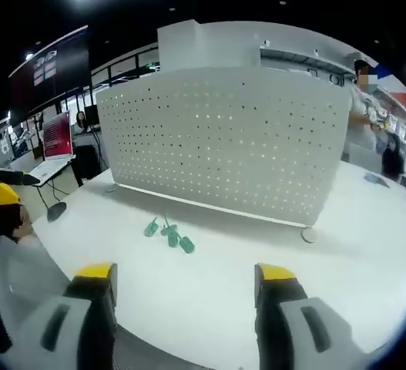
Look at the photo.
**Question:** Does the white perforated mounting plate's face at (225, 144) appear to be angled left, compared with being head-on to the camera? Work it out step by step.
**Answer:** Normal (right, down, forward): [-0.34, 0.49, -0.80]
Result: Yes

